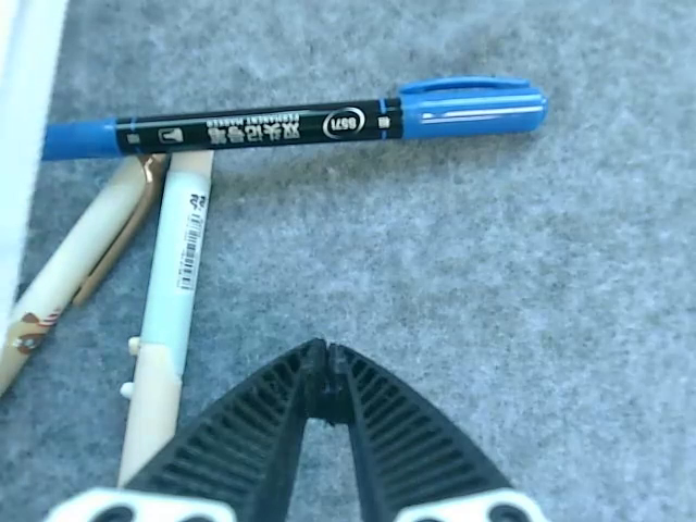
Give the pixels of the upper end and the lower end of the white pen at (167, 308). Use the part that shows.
(191, 147) and (141, 485)
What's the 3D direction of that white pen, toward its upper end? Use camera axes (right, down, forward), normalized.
x=0.10, y=-0.99, z=0.13
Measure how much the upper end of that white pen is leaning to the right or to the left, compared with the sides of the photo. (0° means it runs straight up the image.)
Right by 8 degrees.
